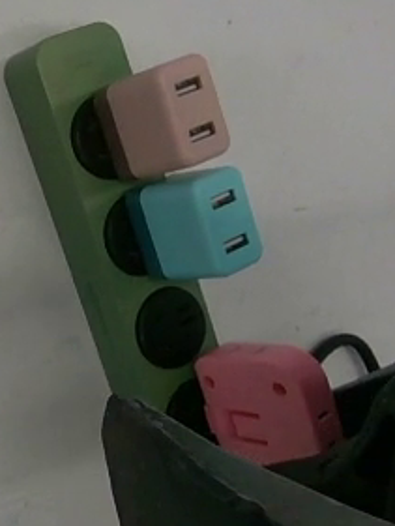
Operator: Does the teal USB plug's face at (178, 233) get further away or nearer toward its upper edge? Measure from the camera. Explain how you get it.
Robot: Normal (right, down, forward): (-0.59, 0.33, -0.73)
Result: Nearer
